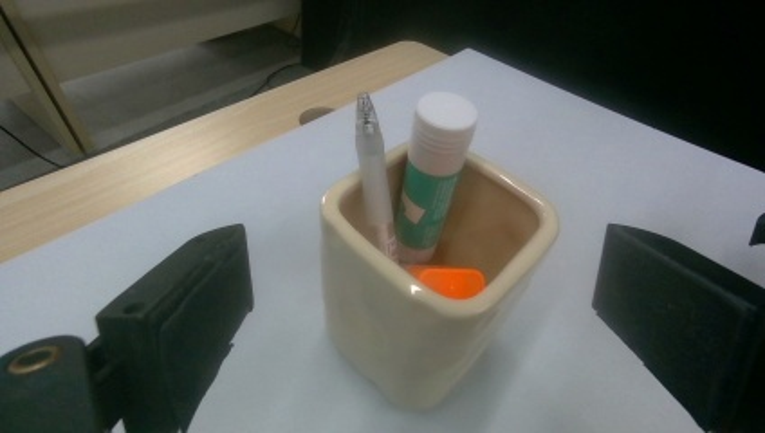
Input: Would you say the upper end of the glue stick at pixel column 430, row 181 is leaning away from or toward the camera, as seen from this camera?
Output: toward
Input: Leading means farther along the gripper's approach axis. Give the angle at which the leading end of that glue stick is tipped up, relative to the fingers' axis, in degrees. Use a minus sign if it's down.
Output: -58
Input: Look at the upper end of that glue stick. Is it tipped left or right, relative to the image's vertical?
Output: right
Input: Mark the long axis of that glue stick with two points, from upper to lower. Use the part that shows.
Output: column 455, row 94 and column 407, row 263
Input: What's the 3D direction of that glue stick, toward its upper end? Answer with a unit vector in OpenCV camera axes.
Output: (0.11, -0.65, -0.75)
